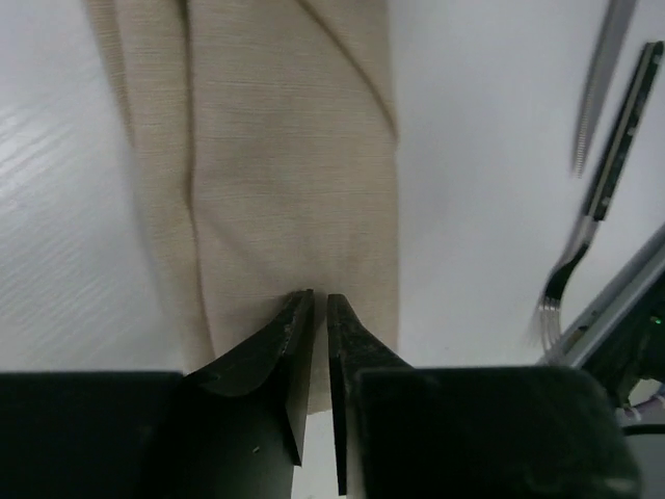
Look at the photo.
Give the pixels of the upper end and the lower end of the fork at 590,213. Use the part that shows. 664,42 and 531,354
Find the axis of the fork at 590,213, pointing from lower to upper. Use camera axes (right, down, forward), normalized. (0.31, -0.94, -0.15)
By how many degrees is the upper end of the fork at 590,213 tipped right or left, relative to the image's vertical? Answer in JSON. {"direction": "right", "degrees": 23}
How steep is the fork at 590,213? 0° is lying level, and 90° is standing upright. 2 deg
